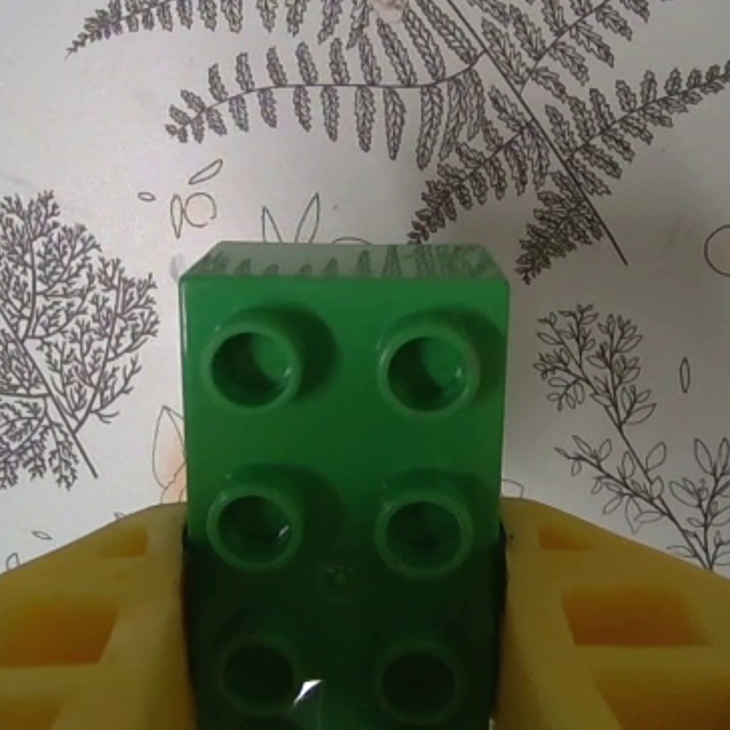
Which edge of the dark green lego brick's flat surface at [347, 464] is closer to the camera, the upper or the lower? Upper
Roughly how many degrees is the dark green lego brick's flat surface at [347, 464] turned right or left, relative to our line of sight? Left by 1°
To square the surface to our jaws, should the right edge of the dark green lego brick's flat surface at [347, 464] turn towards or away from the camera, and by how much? Turn it away from the camera by 2°
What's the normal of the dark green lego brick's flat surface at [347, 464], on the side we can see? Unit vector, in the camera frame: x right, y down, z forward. [0.00, 0.26, -0.97]
